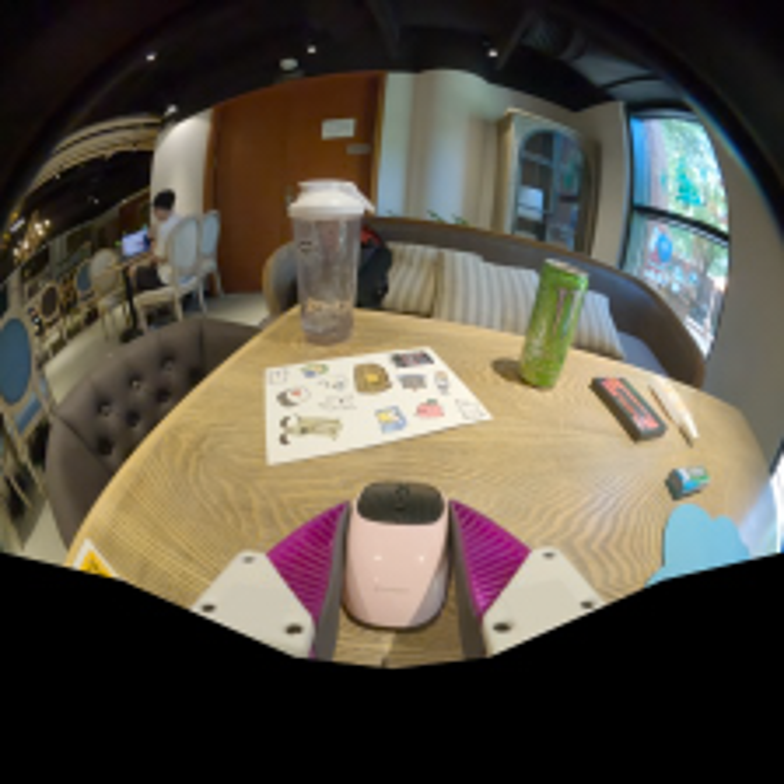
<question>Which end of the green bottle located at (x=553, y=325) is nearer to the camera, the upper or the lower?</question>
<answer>The upper end</answer>
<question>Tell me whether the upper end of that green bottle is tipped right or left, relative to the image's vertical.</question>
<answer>Right</answer>
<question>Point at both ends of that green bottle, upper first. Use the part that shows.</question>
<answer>(x=568, y=264) and (x=534, y=385)</answer>
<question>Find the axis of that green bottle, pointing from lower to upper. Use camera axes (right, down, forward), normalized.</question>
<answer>x=0.07, y=-0.83, z=-0.56</answer>
